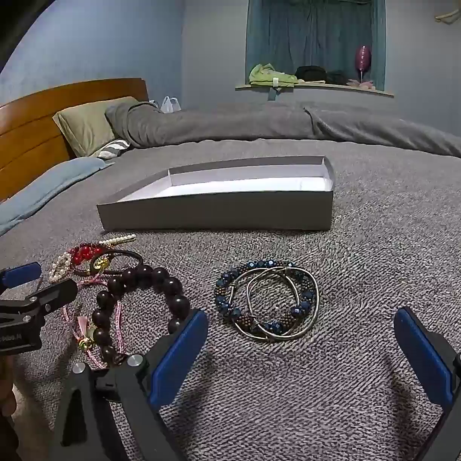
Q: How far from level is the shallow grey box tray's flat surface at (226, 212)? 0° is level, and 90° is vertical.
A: 87 degrees
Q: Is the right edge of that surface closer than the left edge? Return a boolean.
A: true
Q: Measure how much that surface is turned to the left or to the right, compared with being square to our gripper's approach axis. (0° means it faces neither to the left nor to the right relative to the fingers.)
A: left by 4 degrees
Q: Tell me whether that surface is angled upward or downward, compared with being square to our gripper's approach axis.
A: down
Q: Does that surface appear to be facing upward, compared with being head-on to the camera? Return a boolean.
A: false
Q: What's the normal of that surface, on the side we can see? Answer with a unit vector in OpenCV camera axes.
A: (-0.31, 0.48, -0.82)
